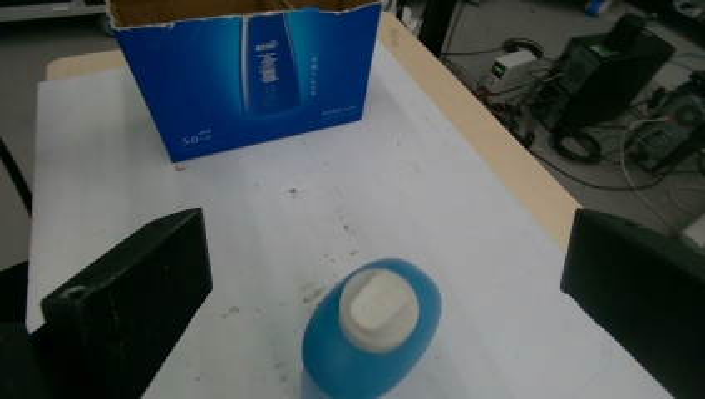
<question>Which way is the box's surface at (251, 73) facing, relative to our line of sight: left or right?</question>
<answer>right</answer>
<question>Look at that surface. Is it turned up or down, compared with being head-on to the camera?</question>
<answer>down</answer>
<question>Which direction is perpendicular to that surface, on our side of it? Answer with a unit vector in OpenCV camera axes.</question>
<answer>x=0.38, y=0.77, z=-0.51</answer>
